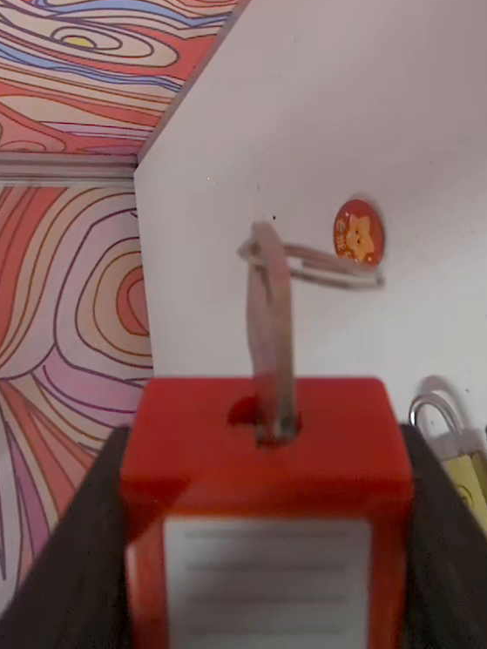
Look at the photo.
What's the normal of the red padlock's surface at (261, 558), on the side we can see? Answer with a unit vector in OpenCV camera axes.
[-0.02, 0.45, -0.89]

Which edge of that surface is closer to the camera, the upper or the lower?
the upper edge

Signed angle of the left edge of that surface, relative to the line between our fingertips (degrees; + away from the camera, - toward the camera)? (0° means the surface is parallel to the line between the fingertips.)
0

